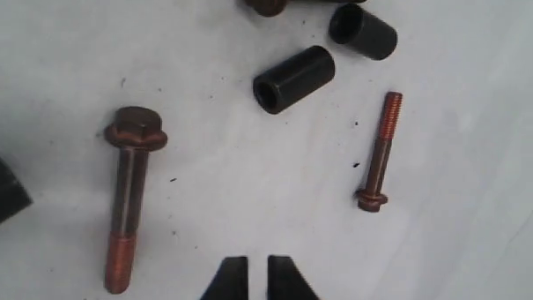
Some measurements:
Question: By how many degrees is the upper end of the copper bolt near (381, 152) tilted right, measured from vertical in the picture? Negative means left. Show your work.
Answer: Ends: upper (396, 92); lower (367, 211)
Result: 14

